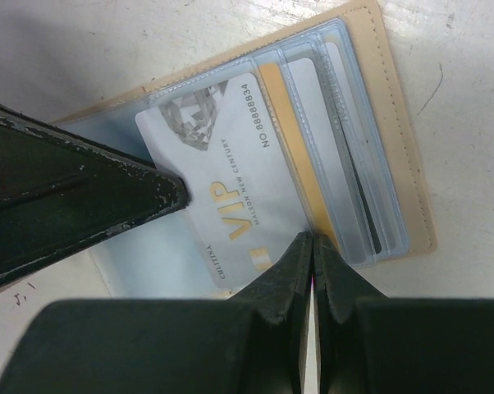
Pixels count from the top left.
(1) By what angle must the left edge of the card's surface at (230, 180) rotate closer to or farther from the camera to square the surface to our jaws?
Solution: turn it 7° closer to the camera
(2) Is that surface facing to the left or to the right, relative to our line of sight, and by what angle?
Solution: 20° left
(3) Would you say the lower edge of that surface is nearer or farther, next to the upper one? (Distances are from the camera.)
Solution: farther
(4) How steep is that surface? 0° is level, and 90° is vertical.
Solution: 3°
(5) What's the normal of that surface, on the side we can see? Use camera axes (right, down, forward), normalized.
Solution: x=-0.29, y=0.33, z=-0.90
